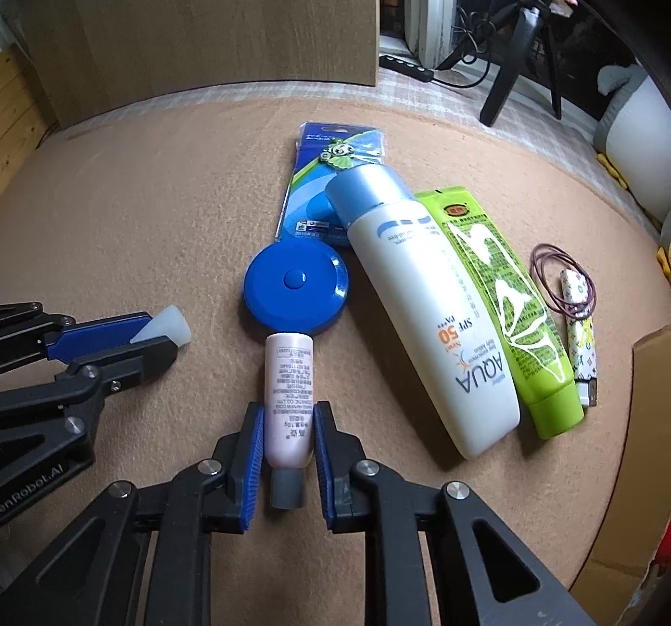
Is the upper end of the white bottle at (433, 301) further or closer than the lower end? Further
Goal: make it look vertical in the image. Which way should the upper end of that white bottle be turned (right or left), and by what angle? Turn it right by 28°
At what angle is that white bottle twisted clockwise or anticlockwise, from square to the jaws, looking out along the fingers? Anticlockwise by 25°
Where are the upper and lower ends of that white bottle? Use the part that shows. (347, 168) and (494, 447)
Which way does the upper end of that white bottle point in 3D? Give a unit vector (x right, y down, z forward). [-0.41, -0.87, 0.25]
